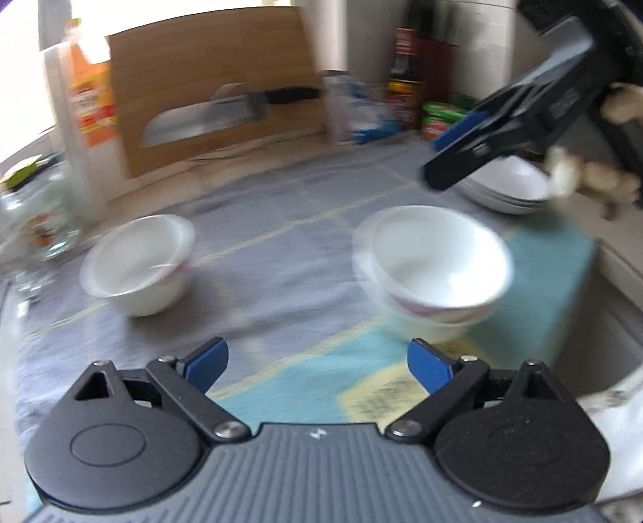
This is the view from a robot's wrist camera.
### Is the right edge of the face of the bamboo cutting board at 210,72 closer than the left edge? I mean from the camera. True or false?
false

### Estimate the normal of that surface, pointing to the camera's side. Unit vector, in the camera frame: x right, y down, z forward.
[0.50, 0.22, -0.84]

